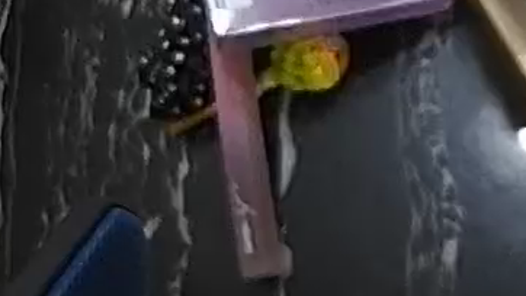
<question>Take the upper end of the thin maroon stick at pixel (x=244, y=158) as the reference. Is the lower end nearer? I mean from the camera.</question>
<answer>yep</answer>
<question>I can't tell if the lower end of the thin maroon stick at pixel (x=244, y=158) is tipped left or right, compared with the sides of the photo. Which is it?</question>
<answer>right</answer>
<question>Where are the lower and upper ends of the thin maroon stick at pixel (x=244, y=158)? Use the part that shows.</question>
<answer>(x=266, y=280) and (x=226, y=35)</answer>
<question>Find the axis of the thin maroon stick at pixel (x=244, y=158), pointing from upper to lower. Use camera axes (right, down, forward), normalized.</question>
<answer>(0.15, 0.96, -0.23)</answer>
